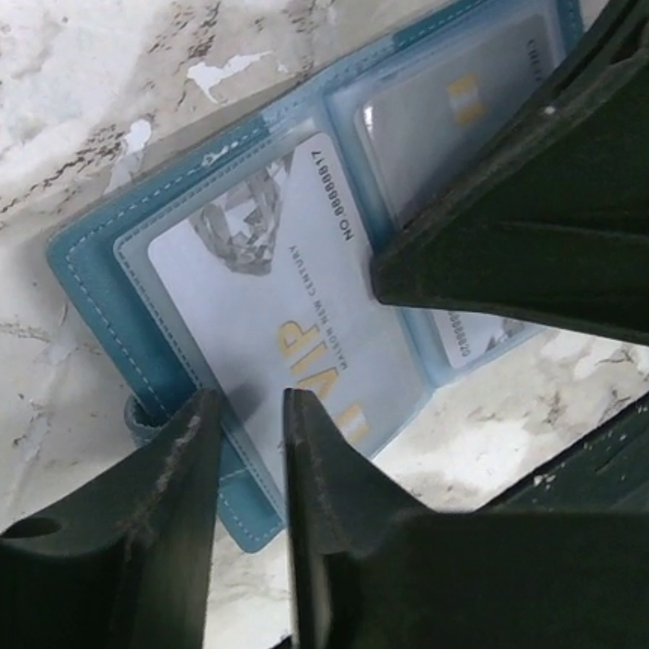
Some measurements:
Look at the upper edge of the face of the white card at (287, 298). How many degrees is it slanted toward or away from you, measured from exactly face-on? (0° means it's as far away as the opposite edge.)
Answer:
toward by 14°
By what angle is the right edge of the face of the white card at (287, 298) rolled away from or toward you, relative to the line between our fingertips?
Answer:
away by 27°
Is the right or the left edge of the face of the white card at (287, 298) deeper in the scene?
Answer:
right
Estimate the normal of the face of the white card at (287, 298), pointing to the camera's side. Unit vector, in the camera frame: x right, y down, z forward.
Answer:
(0.51, 0.25, -0.82)
